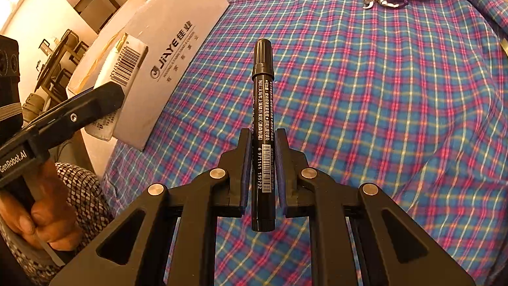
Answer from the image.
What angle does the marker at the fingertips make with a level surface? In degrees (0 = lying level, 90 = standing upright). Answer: 6 degrees
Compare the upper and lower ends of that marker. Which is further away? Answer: upper
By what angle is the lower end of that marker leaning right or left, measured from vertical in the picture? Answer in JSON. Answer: {"direction": "right", "degrees": 1}
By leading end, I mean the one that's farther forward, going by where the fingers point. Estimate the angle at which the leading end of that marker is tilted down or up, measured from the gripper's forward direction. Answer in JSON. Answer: {"direction": "up", "degrees": 44}
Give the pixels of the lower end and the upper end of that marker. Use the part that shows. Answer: (265, 232) and (261, 38)
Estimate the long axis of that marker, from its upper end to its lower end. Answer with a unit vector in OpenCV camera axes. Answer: [0.00, 0.97, -0.24]
